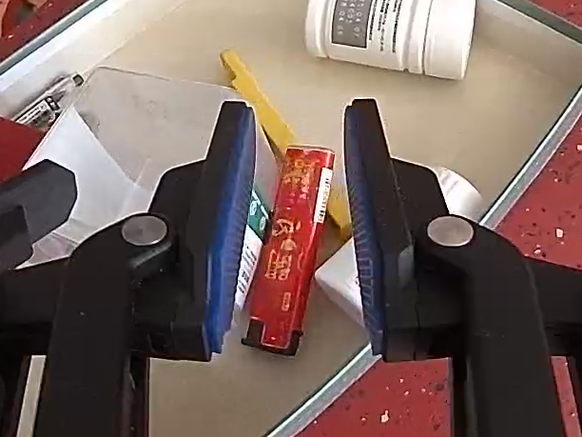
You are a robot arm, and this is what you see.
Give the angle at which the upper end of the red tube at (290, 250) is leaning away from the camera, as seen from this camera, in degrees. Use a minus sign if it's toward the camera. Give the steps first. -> Ends: upper (311, 146); lower (269, 352)
Axis, lower to upper (right, down, forward): (0.19, -0.96, 0.21)
Result: 10
